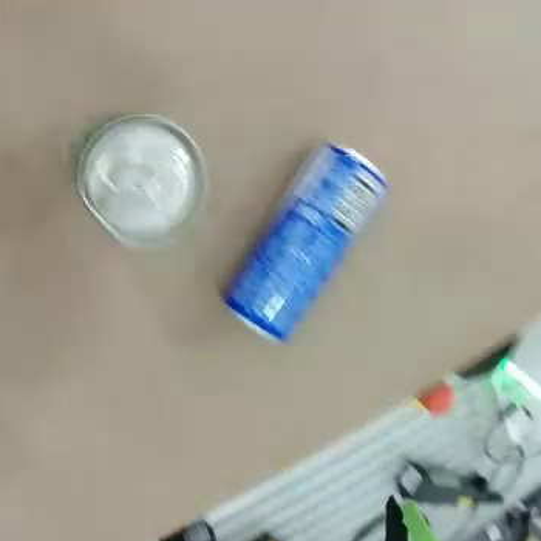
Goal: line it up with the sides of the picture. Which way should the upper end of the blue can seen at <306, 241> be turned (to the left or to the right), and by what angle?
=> Turn it to the left by 33 degrees
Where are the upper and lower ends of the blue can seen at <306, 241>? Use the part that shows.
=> <361, 155> and <250, 327>
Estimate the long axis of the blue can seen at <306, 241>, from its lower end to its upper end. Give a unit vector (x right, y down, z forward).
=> x=0.54, y=-0.84, z=0.01
